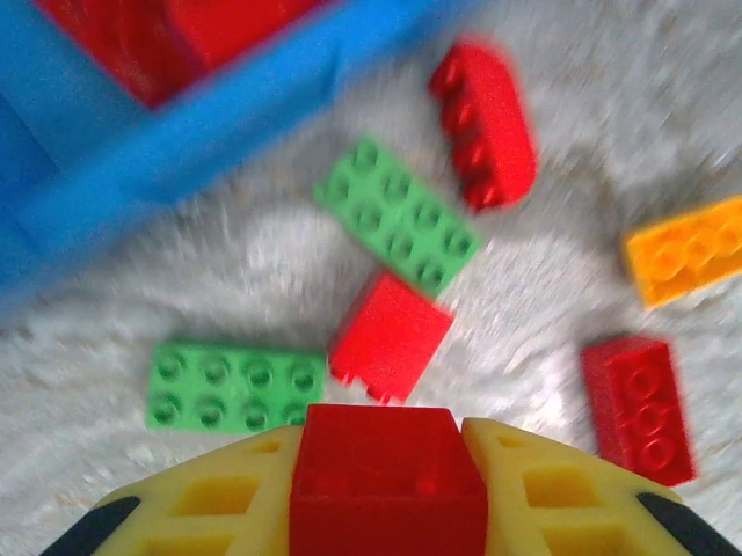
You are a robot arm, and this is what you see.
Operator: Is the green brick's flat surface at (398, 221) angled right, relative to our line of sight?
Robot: Yes
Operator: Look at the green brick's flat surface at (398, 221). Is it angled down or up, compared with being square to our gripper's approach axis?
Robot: Up
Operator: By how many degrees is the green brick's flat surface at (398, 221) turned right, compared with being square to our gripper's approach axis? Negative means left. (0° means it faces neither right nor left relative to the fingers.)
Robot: 11
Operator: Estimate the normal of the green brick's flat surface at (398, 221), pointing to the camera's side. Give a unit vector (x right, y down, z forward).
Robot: x=0.14, y=0.01, z=-0.99
